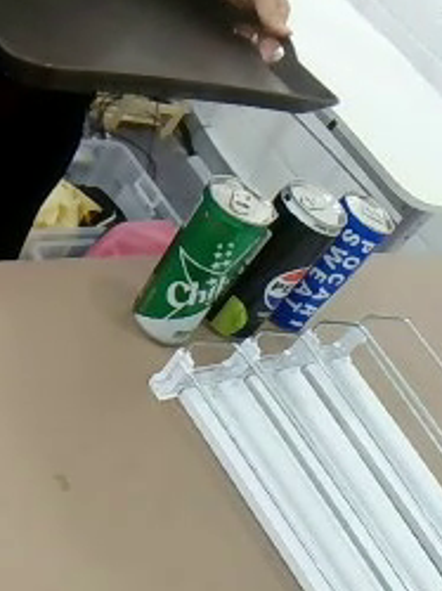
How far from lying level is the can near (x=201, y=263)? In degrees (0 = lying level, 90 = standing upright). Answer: 87 degrees
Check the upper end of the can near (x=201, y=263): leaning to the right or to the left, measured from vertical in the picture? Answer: Right
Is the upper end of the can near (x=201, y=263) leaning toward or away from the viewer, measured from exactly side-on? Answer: Toward
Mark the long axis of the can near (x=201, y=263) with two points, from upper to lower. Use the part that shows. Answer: (x=252, y=189) and (x=151, y=337)
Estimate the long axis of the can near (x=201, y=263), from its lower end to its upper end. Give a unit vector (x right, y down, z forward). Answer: [0.49, -0.68, -0.54]
